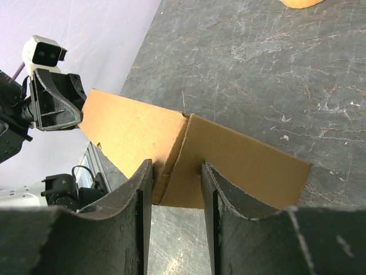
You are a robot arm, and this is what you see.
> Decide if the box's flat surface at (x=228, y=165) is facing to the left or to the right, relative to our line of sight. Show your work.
Normal (right, down, forward): [0.55, 0.22, -0.80]
Result: to the right
